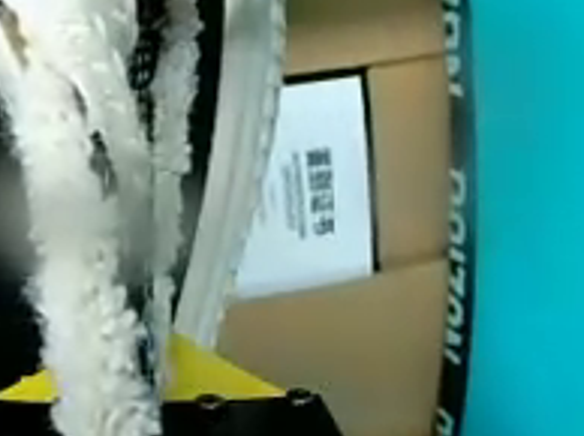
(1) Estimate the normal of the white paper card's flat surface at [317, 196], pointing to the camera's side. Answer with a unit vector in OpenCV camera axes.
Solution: (0.19, 0.28, -0.94)
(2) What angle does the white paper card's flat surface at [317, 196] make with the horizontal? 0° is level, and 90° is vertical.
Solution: 1 deg
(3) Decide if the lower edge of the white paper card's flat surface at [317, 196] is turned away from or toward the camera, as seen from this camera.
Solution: away
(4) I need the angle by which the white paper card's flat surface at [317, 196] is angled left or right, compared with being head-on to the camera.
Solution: 13 deg right
